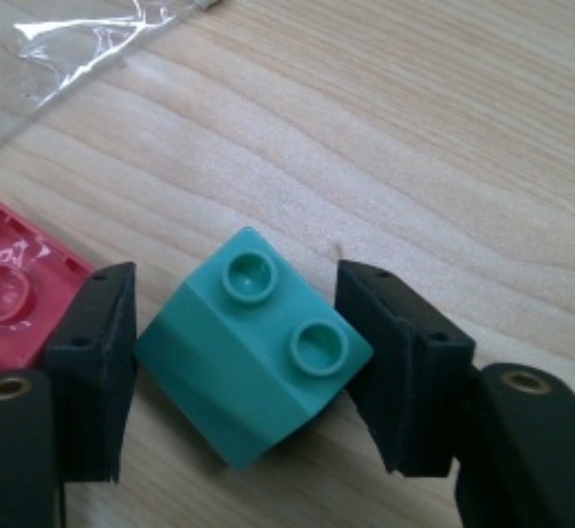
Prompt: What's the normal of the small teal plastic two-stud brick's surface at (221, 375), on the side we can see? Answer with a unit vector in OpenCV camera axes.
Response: [-0.30, 0.17, -0.94]

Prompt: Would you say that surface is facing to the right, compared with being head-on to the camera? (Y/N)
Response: N

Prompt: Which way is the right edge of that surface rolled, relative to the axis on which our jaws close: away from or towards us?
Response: Towards

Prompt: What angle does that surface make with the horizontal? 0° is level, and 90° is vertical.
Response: 38°

